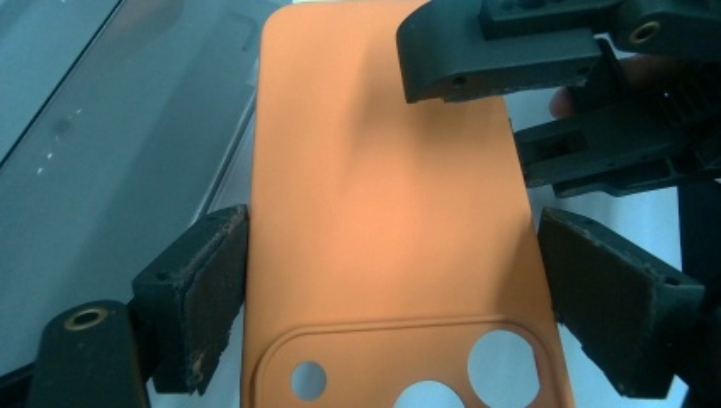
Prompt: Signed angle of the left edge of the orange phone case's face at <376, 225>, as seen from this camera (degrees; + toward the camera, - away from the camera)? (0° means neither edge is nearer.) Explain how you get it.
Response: Normal (right, down, forward): (0.02, -0.37, -0.93)
Result: 3

